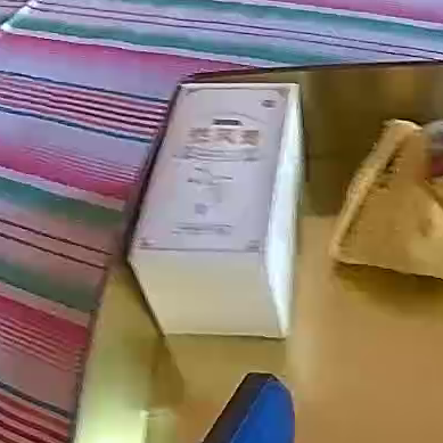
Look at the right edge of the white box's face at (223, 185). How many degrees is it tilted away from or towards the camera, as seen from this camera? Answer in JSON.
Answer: {"direction": "towards", "degrees": 13}
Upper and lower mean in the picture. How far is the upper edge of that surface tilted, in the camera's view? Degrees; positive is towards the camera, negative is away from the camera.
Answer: -44
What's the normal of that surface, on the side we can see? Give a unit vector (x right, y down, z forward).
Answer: (-0.17, -0.64, -0.75)
